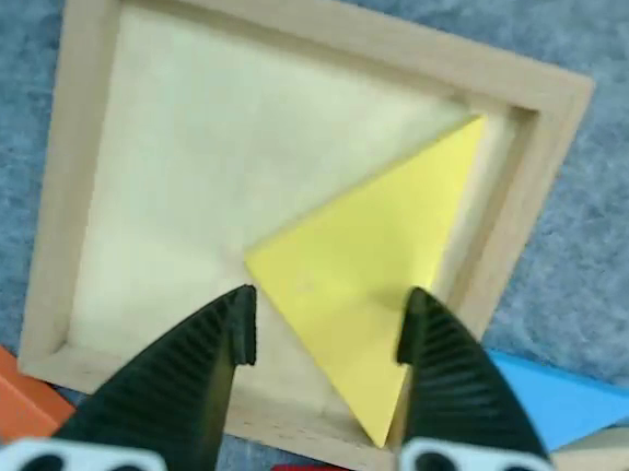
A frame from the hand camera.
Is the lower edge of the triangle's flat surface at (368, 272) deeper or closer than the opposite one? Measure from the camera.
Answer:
Deeper.
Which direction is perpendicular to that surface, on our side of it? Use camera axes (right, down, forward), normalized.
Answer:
x=-0.07, y=0.30, z=-0.95
